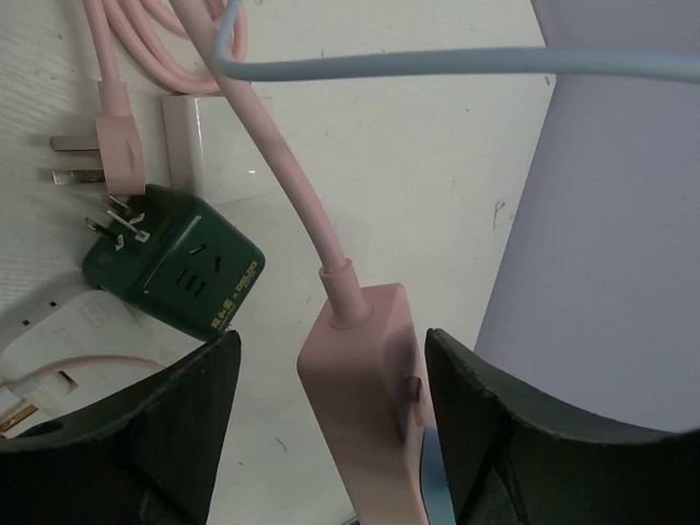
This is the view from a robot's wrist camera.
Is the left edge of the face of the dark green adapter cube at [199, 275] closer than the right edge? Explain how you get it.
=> Normal (right, down, forward): (0.76, 0.23, -0.60)
Result: yes
